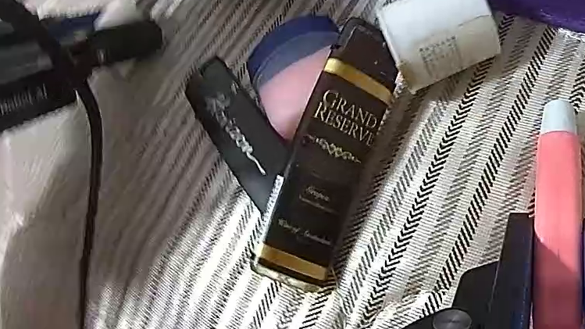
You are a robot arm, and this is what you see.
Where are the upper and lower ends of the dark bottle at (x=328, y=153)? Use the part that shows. (x=378, y=26) and (x=289, y=284)
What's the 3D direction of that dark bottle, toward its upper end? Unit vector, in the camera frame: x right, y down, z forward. [0.35, -0.94, 0.05]
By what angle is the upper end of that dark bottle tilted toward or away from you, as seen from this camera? Away by 6 deg
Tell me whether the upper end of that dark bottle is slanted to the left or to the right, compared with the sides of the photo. Right
